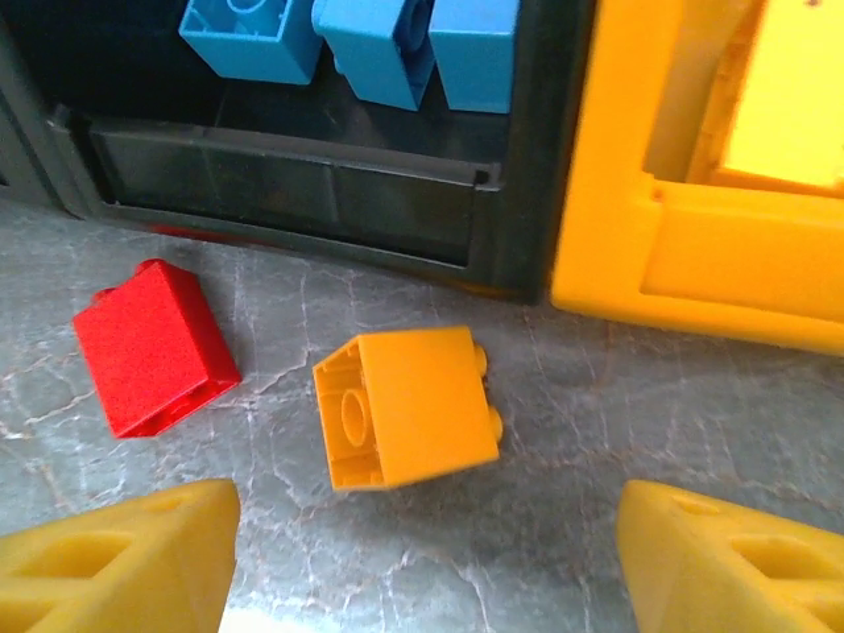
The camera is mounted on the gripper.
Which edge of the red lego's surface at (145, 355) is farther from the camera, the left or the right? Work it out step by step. Normal (right, down, forward): x=-0.24, y=-0.17, z=-0.96
Result: Left.
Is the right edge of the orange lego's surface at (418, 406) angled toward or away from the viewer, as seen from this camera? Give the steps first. Normal (right, down, forward): x=0.49, y=-0.28, z=-0.83
Result: Away.
